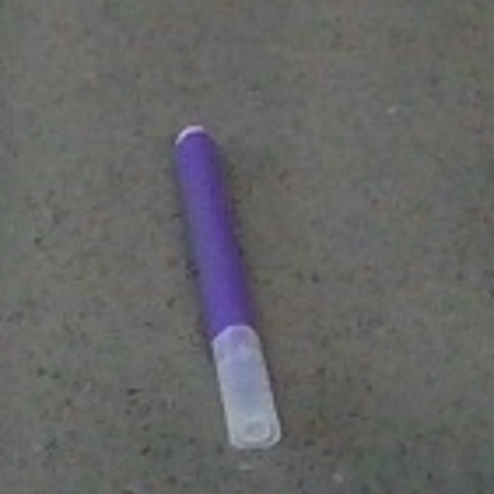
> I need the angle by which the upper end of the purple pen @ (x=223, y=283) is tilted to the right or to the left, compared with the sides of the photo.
To the left by 12°
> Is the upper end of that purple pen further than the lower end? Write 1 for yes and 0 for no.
1
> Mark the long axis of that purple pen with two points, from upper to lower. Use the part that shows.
(x=190, y=127) and (x=257, y=448)
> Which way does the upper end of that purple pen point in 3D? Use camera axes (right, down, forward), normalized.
(-0.16, -0.74, 0.66)
